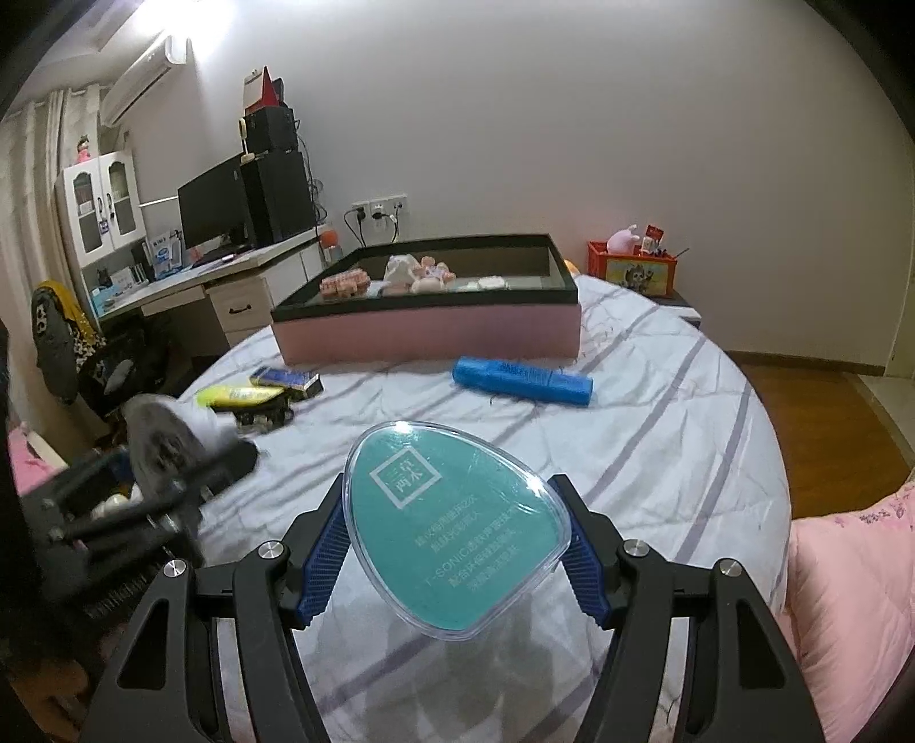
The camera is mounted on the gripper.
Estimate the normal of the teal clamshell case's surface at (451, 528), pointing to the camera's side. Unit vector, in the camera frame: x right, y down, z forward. (-0.07, -0.73, -0.68)
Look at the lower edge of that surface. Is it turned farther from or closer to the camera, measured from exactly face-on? Closer to the camera
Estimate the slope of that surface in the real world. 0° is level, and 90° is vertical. 12°
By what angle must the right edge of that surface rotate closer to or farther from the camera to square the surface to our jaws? Turn it farther from the camera by 5°
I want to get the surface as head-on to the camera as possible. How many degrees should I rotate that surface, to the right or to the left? Turn it to the right by 5°
